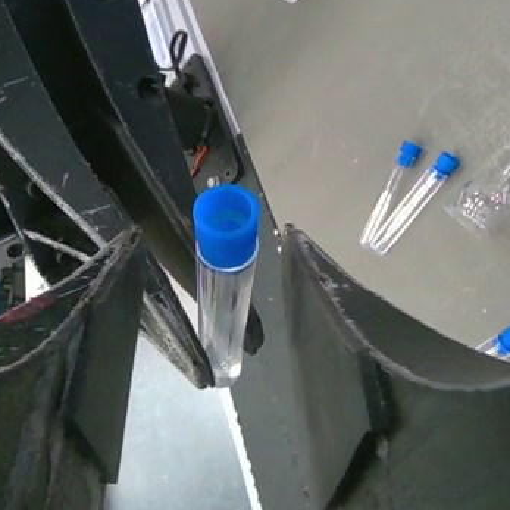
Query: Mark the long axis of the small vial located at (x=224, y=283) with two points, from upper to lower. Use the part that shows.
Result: (x=226, y=185) and (x=222, y=387)
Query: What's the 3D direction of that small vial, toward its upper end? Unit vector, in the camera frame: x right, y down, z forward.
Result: x=0.05, y=-0.53, z=-0.84
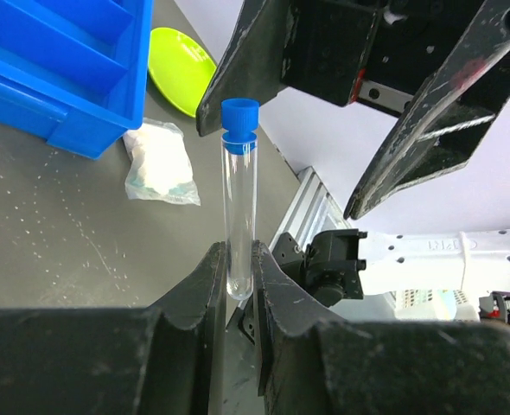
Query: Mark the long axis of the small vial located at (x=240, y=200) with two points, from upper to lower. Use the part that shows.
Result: (x=239, y=98) and (x=241, y=300)
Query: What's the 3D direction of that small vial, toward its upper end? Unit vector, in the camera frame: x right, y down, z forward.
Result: x=0.02, y=-0.84, z=-0.55
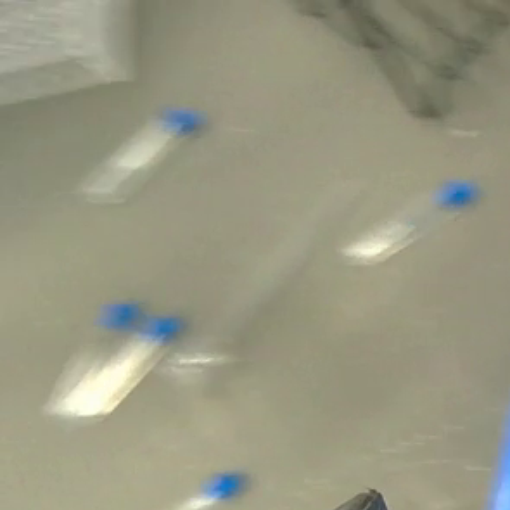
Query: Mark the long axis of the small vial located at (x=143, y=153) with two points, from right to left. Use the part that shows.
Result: (x=193, y=106) and (x=92, y=201)
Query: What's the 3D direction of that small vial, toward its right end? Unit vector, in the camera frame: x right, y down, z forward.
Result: x=0.70, y=-0.72, z=-0.04
